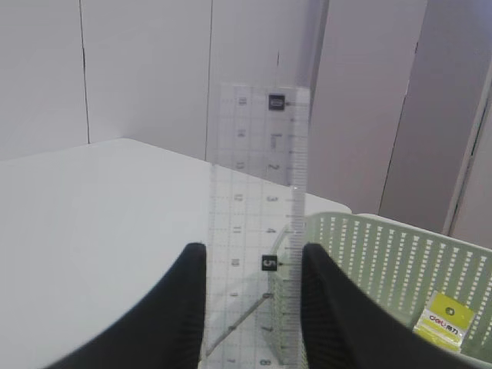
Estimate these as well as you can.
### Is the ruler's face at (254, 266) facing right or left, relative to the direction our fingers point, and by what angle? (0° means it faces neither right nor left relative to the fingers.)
left by 2°

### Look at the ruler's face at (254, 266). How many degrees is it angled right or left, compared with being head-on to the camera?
left by 1°

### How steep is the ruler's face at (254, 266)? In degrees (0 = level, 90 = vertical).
69°

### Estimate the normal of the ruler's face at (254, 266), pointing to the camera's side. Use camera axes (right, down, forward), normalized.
[-0.04, 0.01, -1.00]

